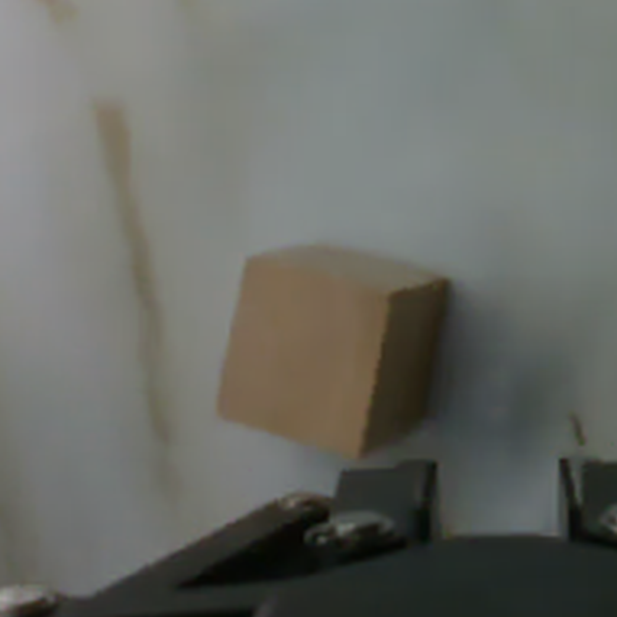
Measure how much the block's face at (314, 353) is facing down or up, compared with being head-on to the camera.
Down by 7°.
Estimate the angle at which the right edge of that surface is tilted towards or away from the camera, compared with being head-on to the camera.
Towards by 27°.
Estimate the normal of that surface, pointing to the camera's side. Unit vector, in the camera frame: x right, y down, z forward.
(-0.46, 0.09, -0.88)
